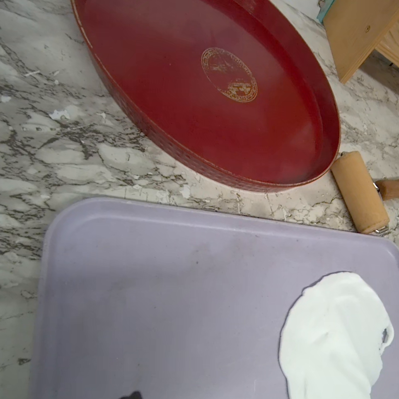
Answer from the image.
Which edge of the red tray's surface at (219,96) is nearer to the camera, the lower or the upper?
The lower edge
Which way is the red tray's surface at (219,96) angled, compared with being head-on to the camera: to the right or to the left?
To the right
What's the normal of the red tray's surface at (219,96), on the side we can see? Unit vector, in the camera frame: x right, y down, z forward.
(0.33, -0.49, -0.81)
